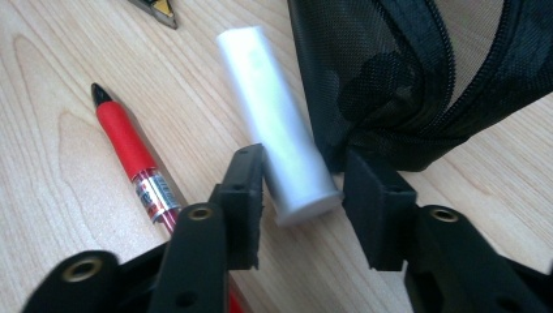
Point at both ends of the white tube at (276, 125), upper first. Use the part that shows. (232, 28) and (317, 215)
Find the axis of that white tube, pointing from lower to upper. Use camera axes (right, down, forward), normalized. [-0.38, -0.87, 0.31]
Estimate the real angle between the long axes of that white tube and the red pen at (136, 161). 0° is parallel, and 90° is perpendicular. 14 degrees
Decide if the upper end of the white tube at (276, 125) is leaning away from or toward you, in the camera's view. Away from me
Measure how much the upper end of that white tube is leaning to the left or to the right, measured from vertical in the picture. 24 degrees to the left
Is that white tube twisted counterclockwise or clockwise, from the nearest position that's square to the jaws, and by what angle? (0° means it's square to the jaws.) 28 degrees counterclockwise
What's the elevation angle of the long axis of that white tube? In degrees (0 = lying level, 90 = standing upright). 3 degrees
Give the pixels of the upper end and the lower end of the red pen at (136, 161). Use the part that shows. (93, 83) and (175, 230)
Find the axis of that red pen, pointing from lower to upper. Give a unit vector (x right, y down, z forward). [-0.58, -0.74, 0.33]
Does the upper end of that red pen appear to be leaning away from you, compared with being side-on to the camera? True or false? True
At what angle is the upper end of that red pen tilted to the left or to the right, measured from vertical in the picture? 29 degrees to the left
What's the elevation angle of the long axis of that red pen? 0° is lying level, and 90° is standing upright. 1 degree
